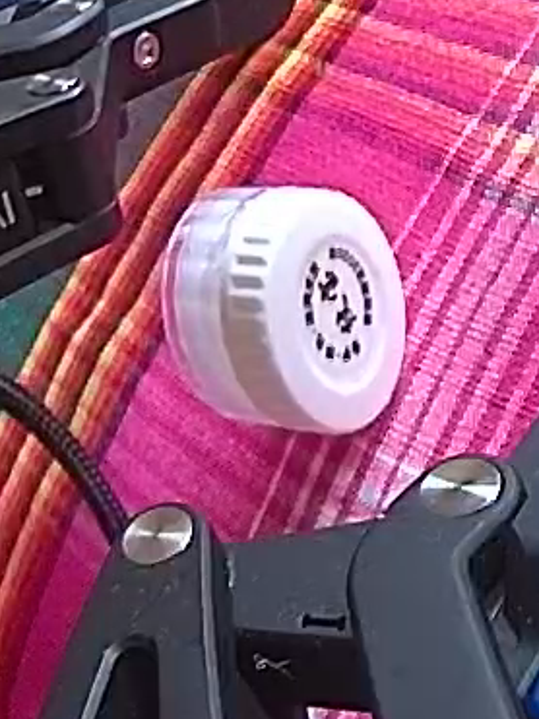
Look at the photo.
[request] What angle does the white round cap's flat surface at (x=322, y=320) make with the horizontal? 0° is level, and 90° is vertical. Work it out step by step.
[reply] Normal (right, down, forward): [0.65, 0.10, -0.76]
Up: [-0.60, -0.43, -0.67]
Result: 86 degrees
